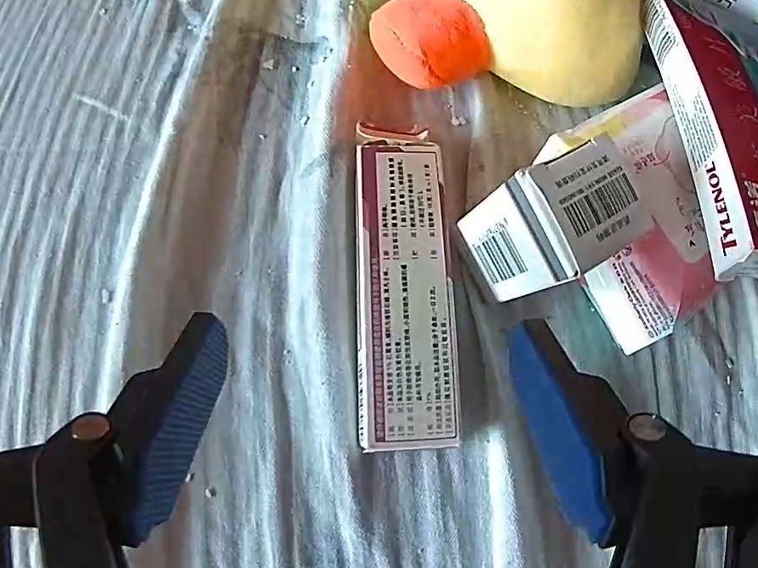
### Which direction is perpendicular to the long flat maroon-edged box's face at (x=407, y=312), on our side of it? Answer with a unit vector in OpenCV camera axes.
[0.08, -0.26, -0.96]

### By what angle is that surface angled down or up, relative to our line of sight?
12 degrees up

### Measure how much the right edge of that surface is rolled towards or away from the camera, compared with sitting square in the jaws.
2 degrees away

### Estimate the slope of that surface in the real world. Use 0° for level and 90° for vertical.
2 degrees

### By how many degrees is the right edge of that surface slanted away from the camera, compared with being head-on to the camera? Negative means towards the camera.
7

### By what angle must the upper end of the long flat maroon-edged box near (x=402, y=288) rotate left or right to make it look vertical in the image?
Turn it 2 degrees right

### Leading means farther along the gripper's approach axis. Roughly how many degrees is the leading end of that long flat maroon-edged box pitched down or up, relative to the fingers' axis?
49 degrees up

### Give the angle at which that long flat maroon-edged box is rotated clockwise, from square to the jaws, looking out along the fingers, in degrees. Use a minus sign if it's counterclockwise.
-1

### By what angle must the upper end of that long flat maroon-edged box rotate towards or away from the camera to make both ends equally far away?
Turn it 16 degrees towards the camera

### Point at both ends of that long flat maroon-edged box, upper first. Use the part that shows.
(x=395, y=123) and (x=406, y=452)

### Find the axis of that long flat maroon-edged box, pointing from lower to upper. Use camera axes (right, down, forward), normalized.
[-0.02, -0.97, 0.26]

